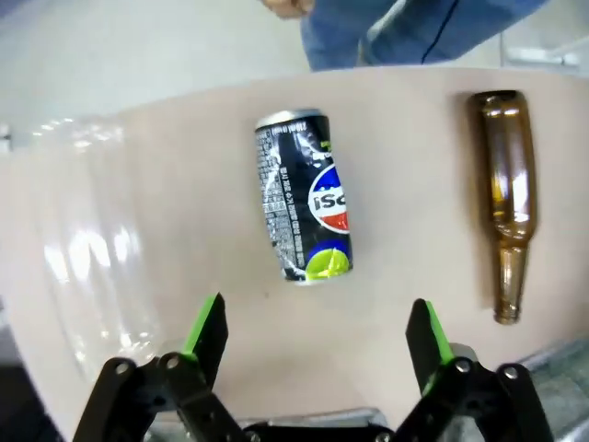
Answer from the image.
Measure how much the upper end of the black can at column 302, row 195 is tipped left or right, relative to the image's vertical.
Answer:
left by 9°
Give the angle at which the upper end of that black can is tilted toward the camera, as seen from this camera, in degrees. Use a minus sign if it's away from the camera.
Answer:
5
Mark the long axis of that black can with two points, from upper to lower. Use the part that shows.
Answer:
column 287, row 110 and column 316, row 281
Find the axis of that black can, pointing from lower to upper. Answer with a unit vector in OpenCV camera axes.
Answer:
x=-0.17, y=-0.97, z=-0.15
